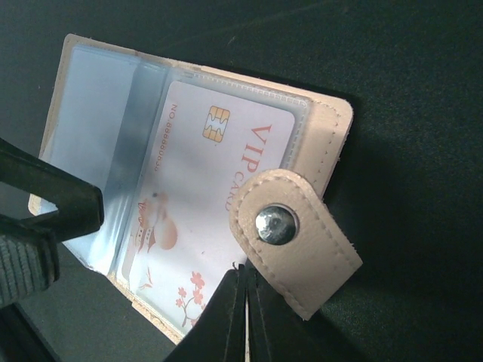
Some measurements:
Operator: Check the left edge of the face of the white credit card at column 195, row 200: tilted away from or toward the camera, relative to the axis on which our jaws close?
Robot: Away
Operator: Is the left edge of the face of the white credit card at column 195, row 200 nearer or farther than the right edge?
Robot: Farther
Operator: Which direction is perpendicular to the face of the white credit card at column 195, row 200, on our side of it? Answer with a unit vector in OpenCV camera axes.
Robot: x=-0.51, y=-0.02, z=-0.86
